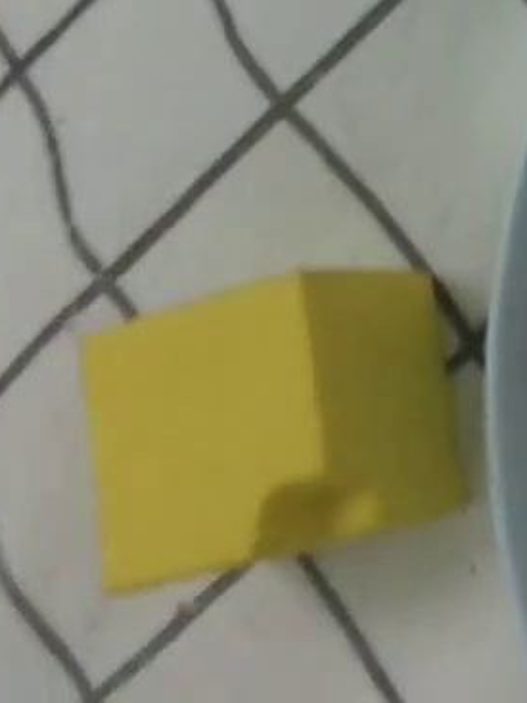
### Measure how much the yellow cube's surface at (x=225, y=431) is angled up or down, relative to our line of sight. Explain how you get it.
Normal (right, down, forward): x=-0.56, y=-0.05, z=-0.83
Result: 1 degree up

